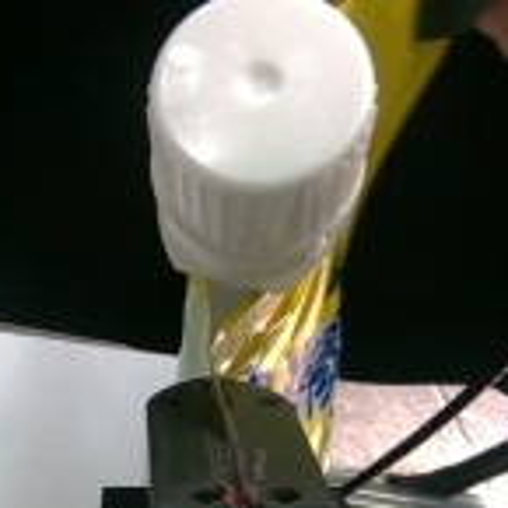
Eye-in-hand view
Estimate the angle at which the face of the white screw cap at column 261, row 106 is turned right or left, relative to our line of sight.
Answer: right by 2°
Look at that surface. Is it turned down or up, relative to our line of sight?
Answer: up
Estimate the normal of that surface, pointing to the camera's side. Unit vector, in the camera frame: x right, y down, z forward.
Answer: (0.03, -0.35, -0.94)
